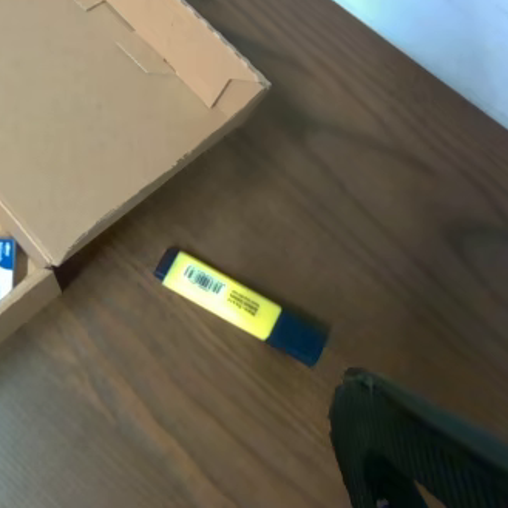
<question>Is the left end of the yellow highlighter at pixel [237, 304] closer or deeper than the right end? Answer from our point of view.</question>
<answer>closer</answer>
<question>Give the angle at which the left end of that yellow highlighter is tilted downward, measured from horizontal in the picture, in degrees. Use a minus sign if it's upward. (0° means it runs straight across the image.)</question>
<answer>-29</answer>
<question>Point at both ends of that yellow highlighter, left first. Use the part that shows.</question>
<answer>[160, 261] and [322, 351]</answer>
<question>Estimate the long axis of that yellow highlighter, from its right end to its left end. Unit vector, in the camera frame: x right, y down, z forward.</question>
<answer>[-0.86, -0.48, -0.15]</answer>
